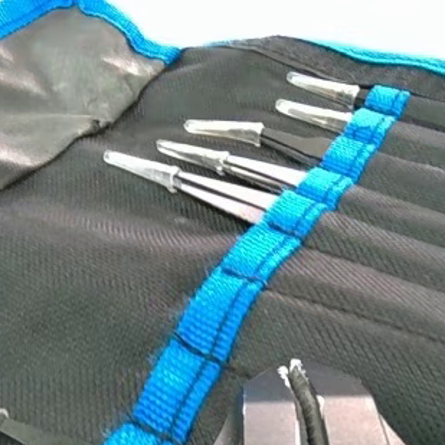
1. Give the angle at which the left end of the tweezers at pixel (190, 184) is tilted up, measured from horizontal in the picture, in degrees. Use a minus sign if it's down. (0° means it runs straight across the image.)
20
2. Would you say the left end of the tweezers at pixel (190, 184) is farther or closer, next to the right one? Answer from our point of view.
farther
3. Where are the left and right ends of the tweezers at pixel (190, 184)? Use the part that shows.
(104, 153) and (271, 214)
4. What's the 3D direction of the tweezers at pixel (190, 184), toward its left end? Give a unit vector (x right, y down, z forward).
x=-0.84, y=-0.31, z=0.45
